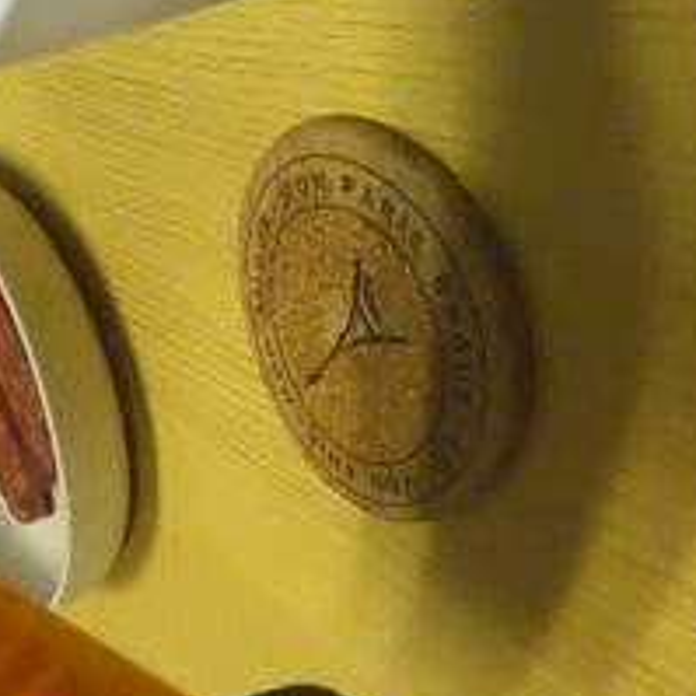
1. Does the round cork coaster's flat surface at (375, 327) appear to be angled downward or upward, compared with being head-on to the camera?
Down.
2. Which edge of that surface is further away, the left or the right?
Left.
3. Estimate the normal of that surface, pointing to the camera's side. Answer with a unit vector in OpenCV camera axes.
[-0.77, 0.32, -0.55]
